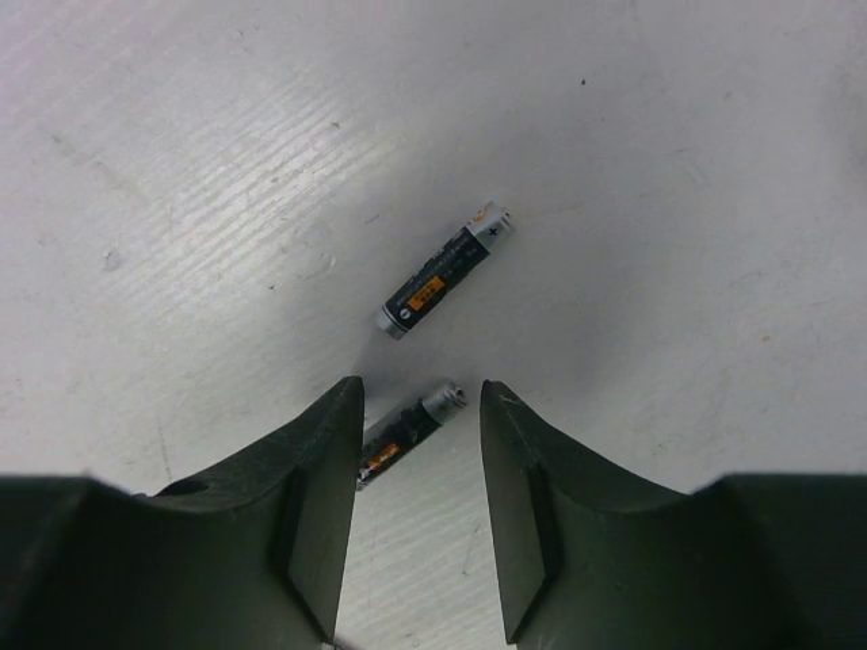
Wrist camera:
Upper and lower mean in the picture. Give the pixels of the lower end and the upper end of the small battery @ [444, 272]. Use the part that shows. [385, 332] and [505, 210]
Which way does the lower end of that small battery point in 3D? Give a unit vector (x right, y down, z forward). (-0.70, 0.69, 0.21)
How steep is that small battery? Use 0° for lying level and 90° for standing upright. 0°
